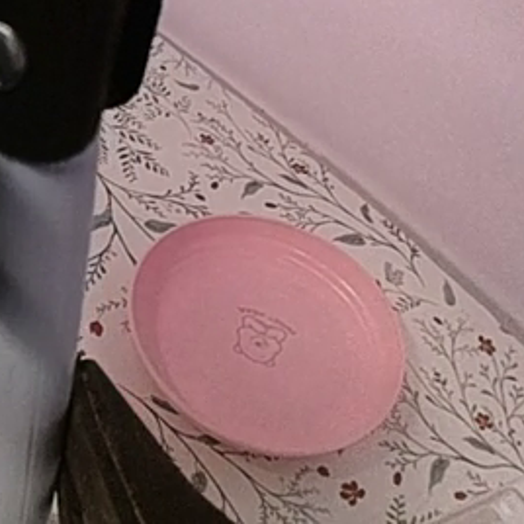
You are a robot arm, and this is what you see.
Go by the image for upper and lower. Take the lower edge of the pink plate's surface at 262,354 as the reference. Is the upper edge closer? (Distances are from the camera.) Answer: no
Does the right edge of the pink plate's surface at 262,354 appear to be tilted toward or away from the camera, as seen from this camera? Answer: away
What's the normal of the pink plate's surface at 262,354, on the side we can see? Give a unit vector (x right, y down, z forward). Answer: [0.32, -0.67, -0.67]
